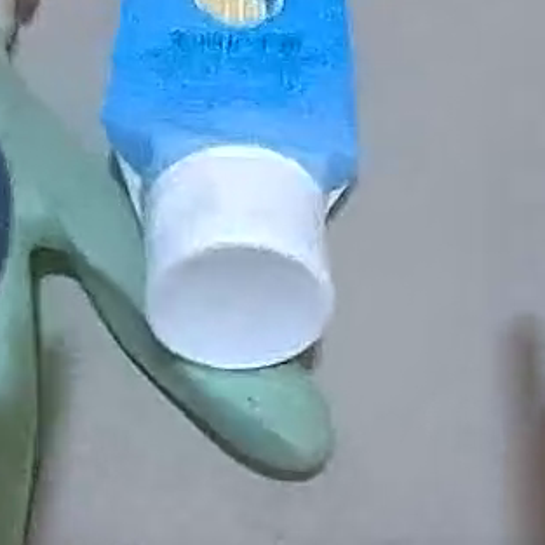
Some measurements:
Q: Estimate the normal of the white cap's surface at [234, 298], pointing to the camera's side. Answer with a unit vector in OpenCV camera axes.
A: x=0.07, y=0.62, z=-0.78
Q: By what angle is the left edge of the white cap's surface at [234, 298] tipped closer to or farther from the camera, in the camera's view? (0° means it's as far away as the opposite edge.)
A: closer by 3°
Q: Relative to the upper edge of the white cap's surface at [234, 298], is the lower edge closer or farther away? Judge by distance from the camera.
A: farther away
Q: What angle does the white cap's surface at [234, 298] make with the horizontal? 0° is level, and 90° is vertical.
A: 68°
